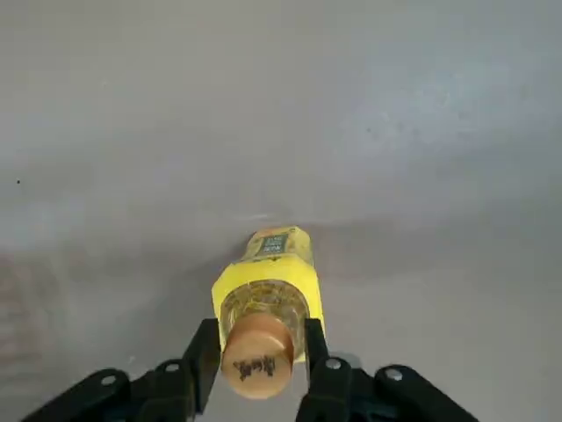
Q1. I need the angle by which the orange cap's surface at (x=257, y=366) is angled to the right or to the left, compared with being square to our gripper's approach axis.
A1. left by 3°

